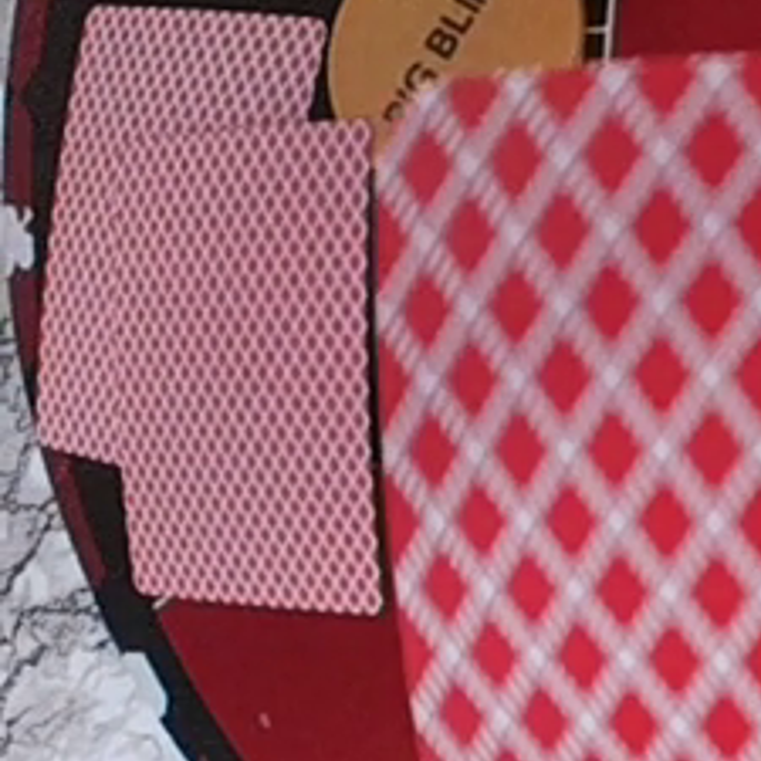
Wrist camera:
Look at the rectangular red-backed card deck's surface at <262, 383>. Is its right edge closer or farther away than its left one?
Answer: Closer.
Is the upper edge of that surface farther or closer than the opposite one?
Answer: Closer.
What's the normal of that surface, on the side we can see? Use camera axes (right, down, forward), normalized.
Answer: x=-0.50, y=0.12, z=-0.86
